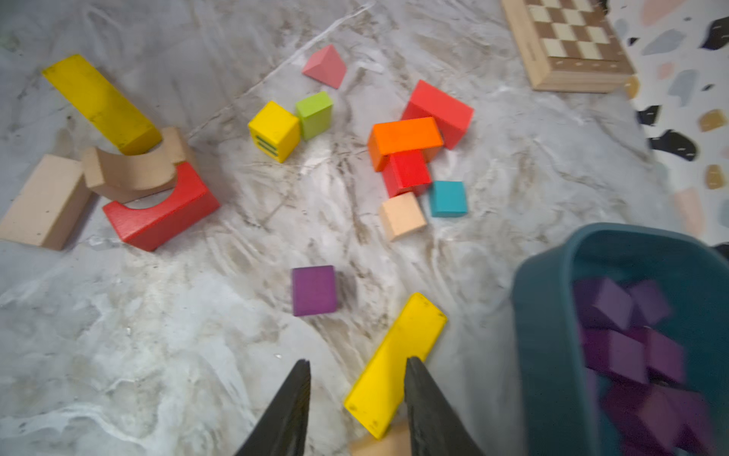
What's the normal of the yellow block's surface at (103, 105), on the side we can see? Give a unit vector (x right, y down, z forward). [0.17, -0.30, -0.94]
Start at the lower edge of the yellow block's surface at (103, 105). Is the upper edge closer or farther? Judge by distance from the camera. farther
